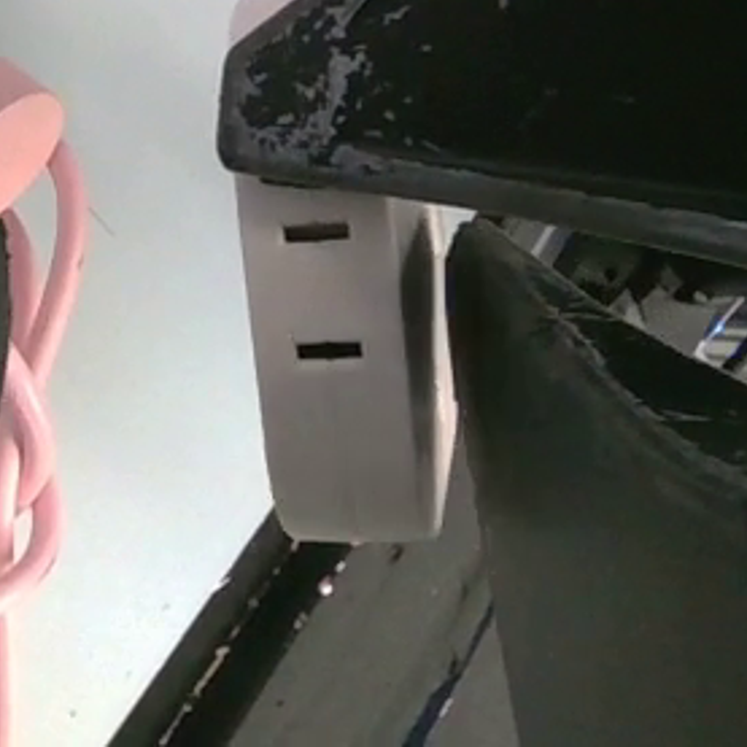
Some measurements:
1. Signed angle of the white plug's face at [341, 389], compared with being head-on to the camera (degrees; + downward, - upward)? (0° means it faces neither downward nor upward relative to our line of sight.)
27
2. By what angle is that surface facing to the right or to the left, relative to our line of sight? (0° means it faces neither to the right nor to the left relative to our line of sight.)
11 degrees to the left
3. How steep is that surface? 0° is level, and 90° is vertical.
51 degrees
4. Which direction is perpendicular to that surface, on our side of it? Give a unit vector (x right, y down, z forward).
[-0.14, 0.44, -0.89]
